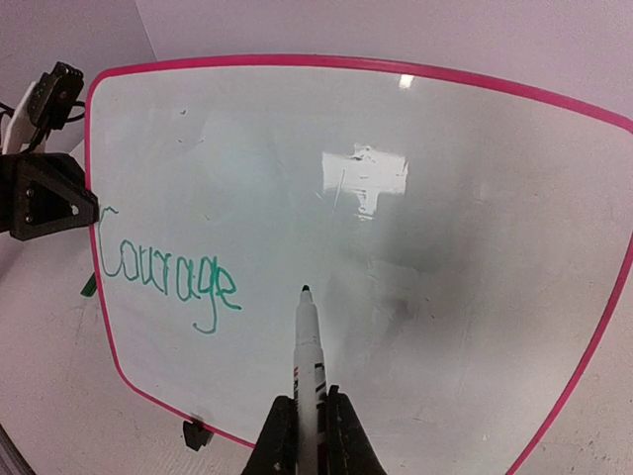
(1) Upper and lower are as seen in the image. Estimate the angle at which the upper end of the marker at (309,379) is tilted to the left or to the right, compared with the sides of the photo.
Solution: 1° to the left
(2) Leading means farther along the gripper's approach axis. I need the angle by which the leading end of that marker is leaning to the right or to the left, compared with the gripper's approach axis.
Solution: 1° to the left
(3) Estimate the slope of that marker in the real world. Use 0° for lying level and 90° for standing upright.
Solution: 33°
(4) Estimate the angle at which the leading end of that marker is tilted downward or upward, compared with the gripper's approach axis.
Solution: 6° downward
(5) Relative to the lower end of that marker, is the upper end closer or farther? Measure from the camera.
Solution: farther
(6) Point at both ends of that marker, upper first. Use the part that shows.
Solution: (307,285) and (312,474)
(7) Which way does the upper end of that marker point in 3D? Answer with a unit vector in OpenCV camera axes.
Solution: (-0.03, -0.35, 0.94)
